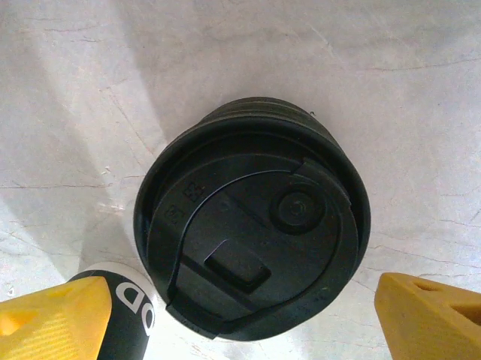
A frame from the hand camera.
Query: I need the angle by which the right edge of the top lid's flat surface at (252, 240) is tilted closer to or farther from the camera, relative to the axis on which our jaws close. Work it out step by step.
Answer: Normal (right, down, forward): (0.00, 0.30, -0.95)
Line between the fingertips: (1.00, -0.01, 0.00)
Result: 0 degrees
